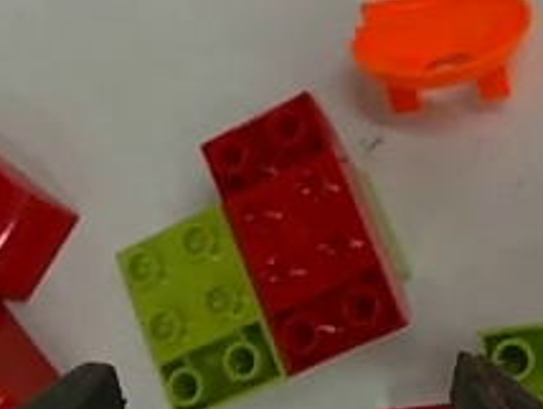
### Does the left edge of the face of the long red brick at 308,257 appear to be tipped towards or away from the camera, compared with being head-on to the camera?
away from the camera

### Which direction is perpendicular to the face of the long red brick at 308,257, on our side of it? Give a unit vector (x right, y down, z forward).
[-0.28, -0.15, -0.95]

